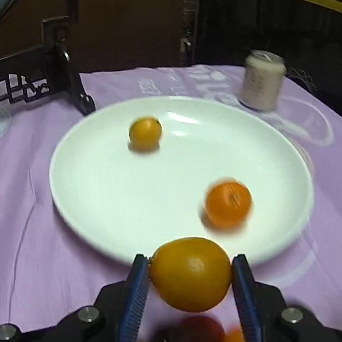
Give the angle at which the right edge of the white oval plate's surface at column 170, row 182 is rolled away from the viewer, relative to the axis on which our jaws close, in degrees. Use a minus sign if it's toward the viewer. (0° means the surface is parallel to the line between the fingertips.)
6

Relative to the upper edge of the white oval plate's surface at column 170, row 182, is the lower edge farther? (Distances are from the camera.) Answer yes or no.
No.

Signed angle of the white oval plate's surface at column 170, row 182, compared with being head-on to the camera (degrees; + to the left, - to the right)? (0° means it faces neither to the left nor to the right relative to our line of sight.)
-6

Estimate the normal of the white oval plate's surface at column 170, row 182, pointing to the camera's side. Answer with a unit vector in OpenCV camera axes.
[0.07, -0.77, -0.63]

